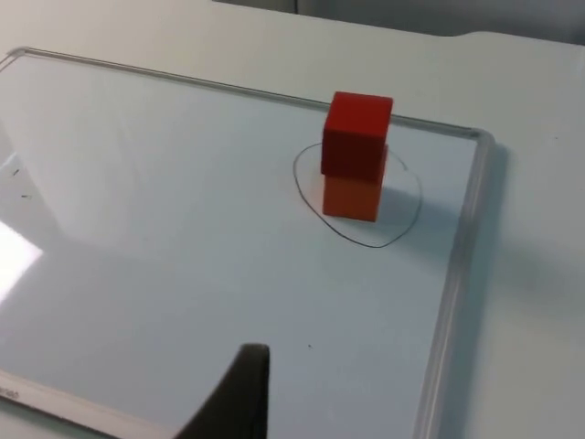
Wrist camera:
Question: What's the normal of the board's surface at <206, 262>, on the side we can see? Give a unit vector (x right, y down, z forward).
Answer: x=-0.02, y=-0.68, z=-0.74

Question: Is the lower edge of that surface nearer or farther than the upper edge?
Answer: nearer

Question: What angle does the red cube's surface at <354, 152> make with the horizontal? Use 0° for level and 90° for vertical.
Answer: 87 degrees

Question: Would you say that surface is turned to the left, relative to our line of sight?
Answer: yes

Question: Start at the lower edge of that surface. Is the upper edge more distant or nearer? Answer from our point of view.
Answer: nearer

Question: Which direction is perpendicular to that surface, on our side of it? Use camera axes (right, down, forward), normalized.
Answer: x=-0.20, y=0.75, z=-0.63

